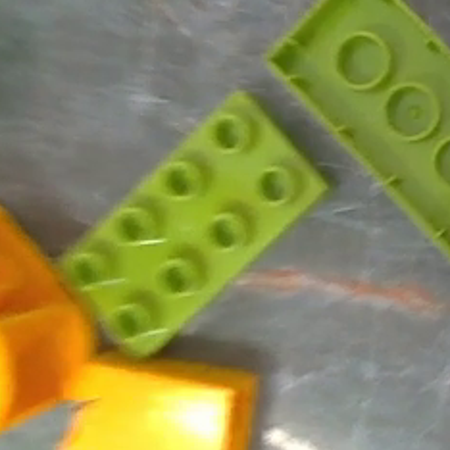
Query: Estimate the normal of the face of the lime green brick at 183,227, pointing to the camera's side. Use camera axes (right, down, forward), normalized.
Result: x=-0.39, y=0.02, z=-0.92
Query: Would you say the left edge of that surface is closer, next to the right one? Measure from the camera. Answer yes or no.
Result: no
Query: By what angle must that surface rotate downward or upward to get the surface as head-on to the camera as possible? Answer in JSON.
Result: {"turn": "up", "degrees": 2}
